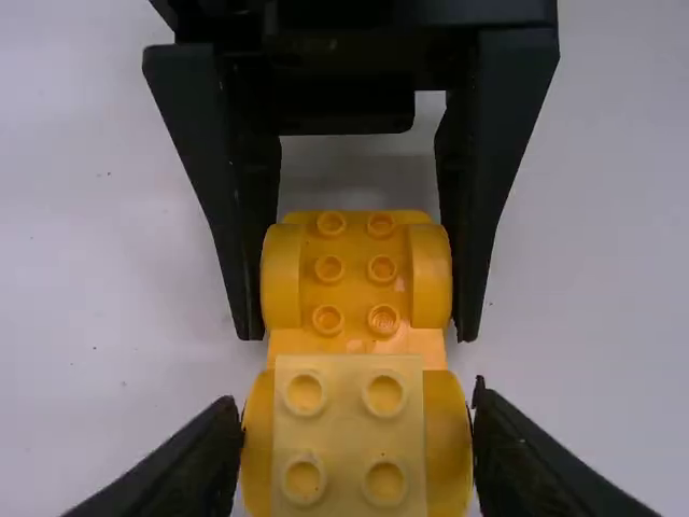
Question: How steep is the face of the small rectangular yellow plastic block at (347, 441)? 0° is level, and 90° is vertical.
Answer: 9 deg

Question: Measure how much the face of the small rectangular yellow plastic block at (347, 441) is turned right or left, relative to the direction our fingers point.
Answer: left by 4 deg

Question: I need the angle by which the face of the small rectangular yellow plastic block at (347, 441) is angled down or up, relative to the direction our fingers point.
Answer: up by 44 deg

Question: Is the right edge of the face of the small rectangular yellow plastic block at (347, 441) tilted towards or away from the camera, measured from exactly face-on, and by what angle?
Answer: towards by 4 deg

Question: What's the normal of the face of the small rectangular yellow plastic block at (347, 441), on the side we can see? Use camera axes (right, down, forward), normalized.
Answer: [-0.08, -0.32, -0.94]

